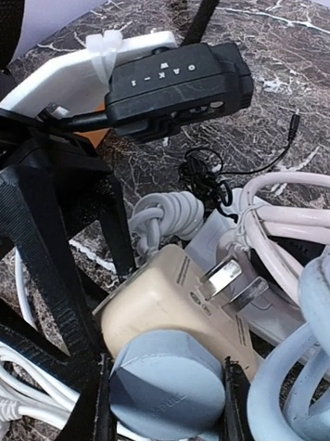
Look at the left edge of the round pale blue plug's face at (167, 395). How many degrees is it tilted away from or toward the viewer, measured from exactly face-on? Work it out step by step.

Normal (right, down, forward): (-0.05, 0.09, -0.99)
Result: 3° away from the viewer

